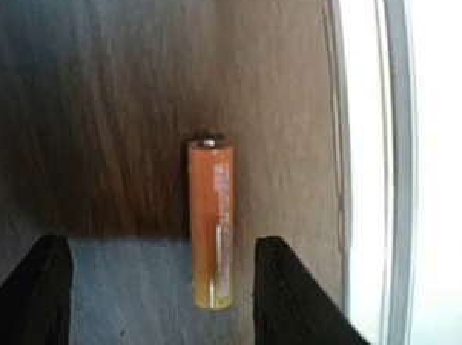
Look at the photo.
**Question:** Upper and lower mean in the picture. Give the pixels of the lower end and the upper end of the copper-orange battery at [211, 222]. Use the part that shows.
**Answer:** [212, 309] and [209, 135]

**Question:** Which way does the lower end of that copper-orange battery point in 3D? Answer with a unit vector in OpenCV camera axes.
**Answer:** x=0.02, y=0.94, z=0.35

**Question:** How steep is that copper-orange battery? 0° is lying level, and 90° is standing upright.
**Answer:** 0 degrees

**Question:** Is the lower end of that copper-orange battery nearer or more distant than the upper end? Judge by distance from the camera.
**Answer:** more distant

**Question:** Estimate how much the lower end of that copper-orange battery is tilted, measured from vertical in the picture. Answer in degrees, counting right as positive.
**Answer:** 1

